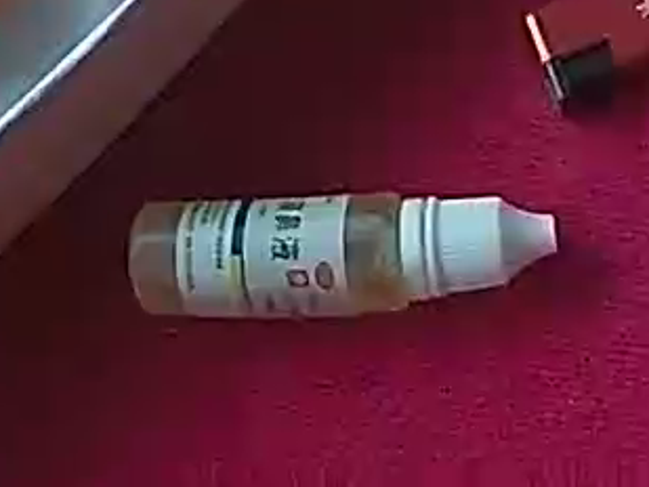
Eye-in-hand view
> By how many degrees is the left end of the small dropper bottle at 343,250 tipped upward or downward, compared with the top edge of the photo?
Down by 1°
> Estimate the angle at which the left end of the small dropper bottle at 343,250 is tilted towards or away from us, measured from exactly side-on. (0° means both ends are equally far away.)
Away by 7°
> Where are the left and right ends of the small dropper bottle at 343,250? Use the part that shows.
127,243 and 558,237
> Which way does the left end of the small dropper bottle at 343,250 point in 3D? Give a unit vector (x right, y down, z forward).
[-0.99, 0.00, 0.13]
